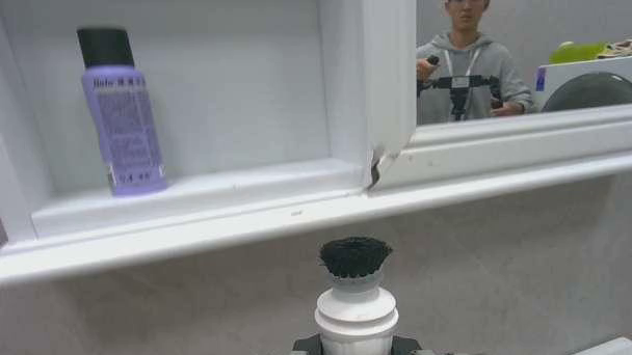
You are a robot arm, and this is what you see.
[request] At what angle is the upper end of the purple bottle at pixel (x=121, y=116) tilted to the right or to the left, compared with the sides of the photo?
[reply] 15° to the left
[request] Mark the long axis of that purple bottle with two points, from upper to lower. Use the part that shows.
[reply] (x=98, y=27) and (x=142, y=193)
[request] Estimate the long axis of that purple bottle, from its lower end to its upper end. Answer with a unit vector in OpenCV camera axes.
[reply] (-0.13, -0.98, -0.13)
